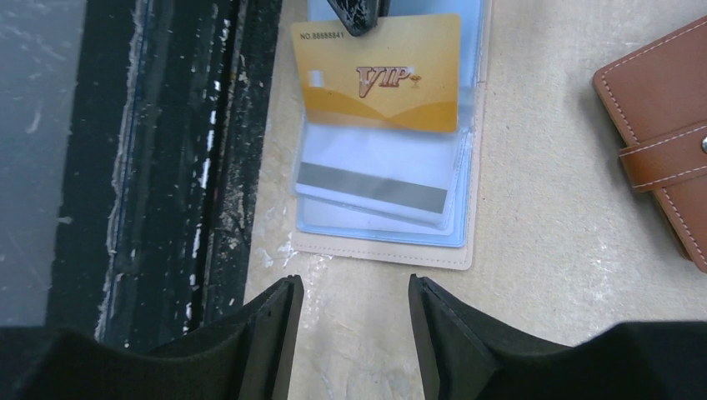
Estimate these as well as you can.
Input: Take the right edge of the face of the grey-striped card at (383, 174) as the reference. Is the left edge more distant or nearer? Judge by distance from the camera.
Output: More distant.
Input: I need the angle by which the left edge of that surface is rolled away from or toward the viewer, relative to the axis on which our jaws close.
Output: Away by 14 deg.
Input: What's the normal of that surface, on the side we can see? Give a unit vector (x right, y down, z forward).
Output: [-0.25, -0.06, -0.97]
